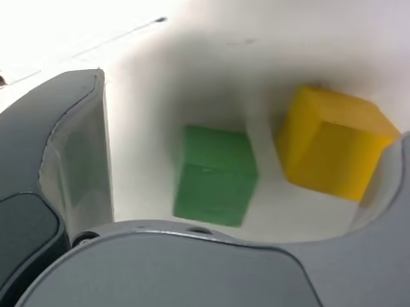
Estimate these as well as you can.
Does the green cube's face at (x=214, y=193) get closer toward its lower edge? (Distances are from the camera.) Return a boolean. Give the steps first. Normal (right, down, forward): x=0.02, y=0.55, z=-0.83
Result: false
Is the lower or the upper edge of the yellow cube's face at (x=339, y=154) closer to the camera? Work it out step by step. Normal (right, down, forward): x=-0.04, y=0.53, z=-0.85
Result: upper
